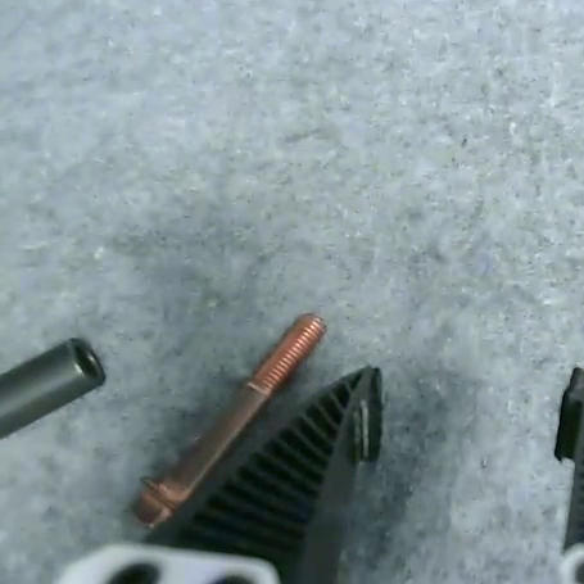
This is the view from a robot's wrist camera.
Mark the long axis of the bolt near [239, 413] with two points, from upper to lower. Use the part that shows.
[320, 317] and [145, 524]

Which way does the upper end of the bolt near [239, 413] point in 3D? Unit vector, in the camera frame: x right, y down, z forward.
(0.63, -0.73, 0.26)

